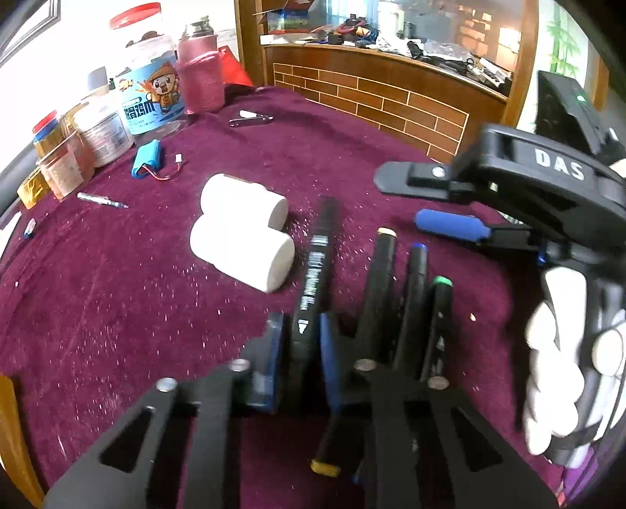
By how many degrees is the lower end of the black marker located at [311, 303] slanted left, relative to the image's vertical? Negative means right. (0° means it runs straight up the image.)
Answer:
10
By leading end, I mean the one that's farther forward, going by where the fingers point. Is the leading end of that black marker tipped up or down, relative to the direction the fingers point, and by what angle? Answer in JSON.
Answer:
{"direction": "up", "degrees": 41}
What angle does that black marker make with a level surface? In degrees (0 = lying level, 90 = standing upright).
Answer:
2°.
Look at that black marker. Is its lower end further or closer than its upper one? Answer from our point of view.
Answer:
Closer.
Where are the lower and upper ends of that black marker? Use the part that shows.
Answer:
[291, 408] and [328, 196]
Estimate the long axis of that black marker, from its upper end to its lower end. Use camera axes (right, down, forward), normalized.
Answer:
x=-0.15, y=0.81, z=-0.57
